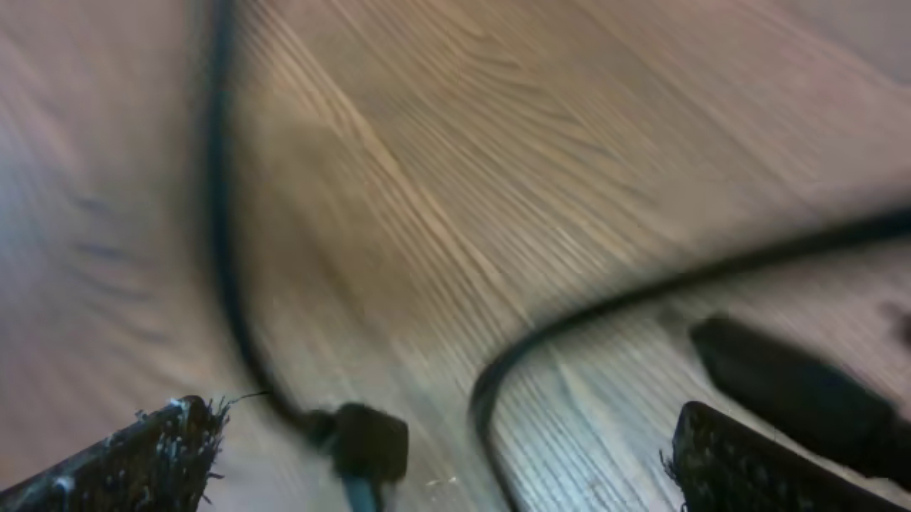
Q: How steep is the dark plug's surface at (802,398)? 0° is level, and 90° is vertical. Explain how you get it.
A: Normal (right, down, forward): (0.08, -0.44, -0.90)
Up: (0.07, -0.42, -0.91)
Result: 1 deg
